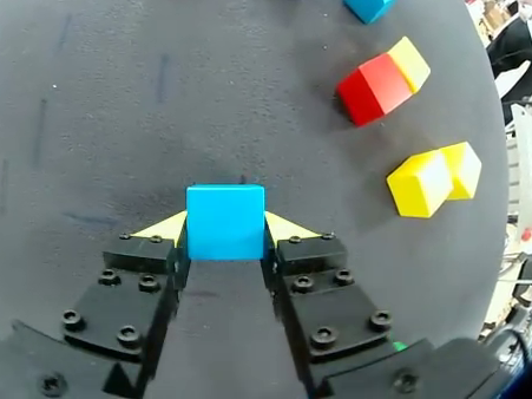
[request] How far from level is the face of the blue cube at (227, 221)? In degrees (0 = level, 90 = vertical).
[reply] 6 deg.
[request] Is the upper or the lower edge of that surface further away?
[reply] The lower edge.
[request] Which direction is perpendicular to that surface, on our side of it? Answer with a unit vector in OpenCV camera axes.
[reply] x=0.16, y=0.14, z=-0.98
